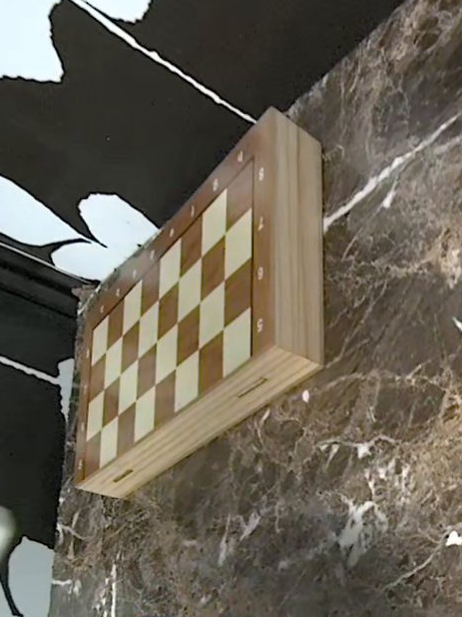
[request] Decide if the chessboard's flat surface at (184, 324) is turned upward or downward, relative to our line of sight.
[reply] upward
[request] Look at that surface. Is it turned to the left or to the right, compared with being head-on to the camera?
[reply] to the left
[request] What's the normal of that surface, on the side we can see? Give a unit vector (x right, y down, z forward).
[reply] [-0.85, -0.33, -0.41]
